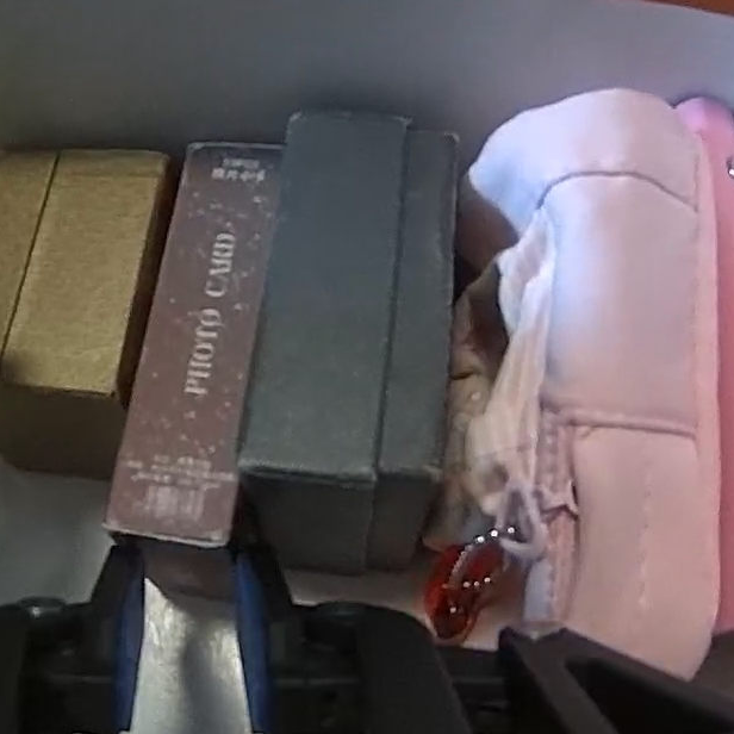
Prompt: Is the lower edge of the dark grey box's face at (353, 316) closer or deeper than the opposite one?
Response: Closer.

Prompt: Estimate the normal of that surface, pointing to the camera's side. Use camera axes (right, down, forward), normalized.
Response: [0.01, -0.41, -0.91]

